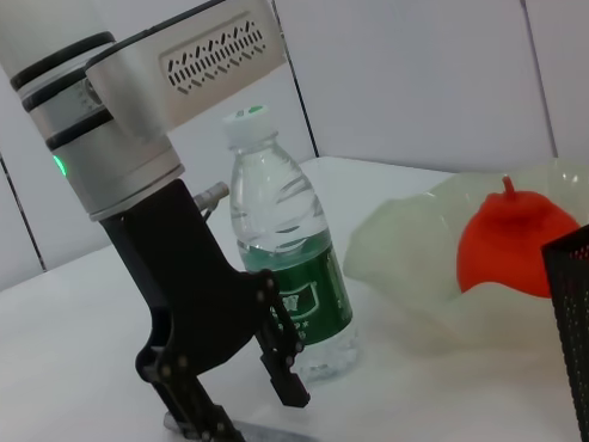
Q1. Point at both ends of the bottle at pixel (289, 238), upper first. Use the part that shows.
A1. (238, 111) and (343, 372)

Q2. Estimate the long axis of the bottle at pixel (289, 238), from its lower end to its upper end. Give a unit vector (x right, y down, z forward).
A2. x=-0.36, y=-0.91, z=-0.18

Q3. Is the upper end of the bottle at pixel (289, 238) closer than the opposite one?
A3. yes

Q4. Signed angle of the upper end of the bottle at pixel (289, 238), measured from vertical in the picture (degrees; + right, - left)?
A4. -22

